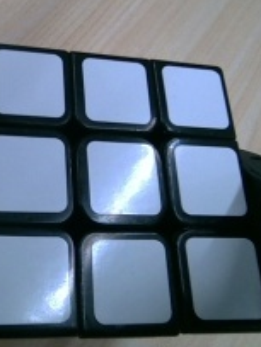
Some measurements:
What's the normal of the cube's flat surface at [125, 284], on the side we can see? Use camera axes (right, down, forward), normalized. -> x=0.42, y=-0.24, z=-0.88
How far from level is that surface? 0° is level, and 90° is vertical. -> 2°.
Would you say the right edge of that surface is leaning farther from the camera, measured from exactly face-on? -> Yes.
